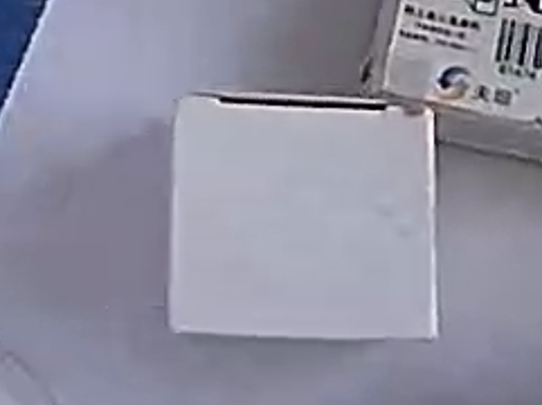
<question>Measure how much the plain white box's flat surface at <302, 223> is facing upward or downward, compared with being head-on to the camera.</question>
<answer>1° upward</answer>
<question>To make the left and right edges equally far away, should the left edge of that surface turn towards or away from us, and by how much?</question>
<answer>turn it 5° away from us</answer>
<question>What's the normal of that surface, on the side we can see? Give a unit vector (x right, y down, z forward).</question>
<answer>x=0.07, y=-0.02, z=-1.00</answer>
